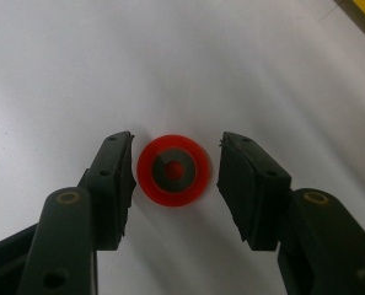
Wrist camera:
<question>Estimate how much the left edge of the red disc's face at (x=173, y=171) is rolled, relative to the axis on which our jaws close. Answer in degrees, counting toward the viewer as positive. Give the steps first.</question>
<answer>Normal (right, down, forward): (0.07, -0.07, -0.99)
Line between the fingertips: (0.99, 0.01, 0.11)
Result: -2</answer>
